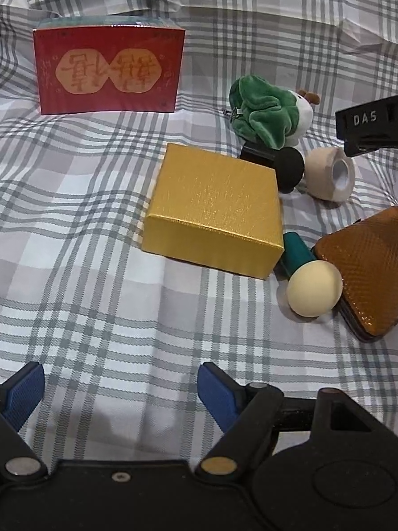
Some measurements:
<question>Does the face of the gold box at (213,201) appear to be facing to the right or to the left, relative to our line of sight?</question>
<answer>To the right.</answer>
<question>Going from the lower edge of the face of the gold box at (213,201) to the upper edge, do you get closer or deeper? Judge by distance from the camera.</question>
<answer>Deeper.</answer>
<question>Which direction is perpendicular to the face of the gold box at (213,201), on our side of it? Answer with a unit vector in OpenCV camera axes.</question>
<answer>[0.22, -0.56, -0.80]</answer>
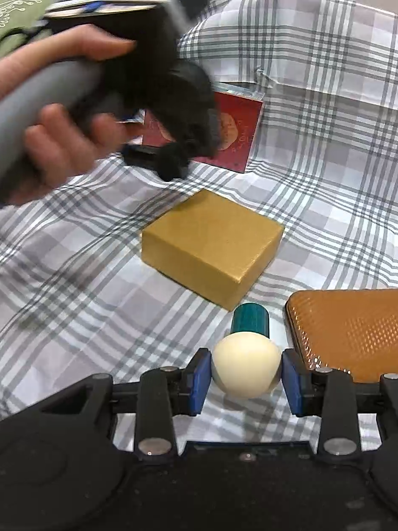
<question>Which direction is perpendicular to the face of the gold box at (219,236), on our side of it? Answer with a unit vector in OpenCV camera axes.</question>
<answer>[0.09, -0.68, -0.72]</answer>
